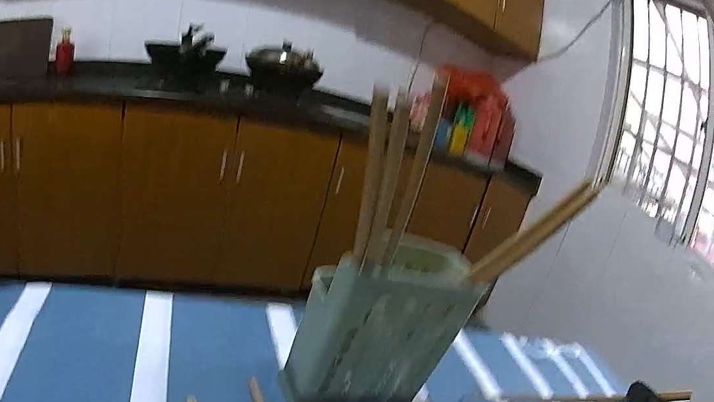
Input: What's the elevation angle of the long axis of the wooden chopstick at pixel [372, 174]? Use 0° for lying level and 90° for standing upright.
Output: 61 degrees
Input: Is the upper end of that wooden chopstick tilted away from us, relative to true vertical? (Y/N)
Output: N
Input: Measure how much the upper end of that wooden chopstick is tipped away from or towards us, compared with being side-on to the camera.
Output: 39 degrees towards
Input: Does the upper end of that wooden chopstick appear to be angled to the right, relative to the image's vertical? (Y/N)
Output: Y
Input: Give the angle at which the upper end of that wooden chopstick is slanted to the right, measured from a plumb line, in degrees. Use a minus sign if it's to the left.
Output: -7
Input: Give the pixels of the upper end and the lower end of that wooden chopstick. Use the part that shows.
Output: [382, 87] and [357, 262]
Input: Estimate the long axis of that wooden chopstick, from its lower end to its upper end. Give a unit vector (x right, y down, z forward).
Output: [0.12, -0.74, -0.66]
